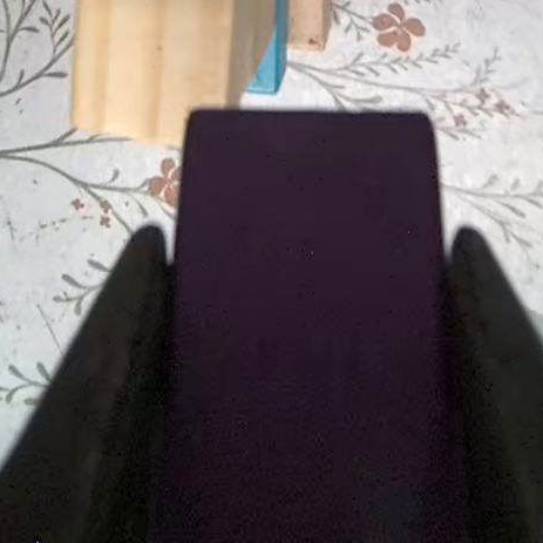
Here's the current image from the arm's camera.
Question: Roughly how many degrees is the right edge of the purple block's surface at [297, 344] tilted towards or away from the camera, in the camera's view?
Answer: 1 degree towards

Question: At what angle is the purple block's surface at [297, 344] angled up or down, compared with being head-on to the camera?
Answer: 4 degrees up

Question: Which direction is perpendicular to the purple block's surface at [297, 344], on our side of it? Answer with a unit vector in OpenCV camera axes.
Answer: [-0.04, -0.14, -0.99]

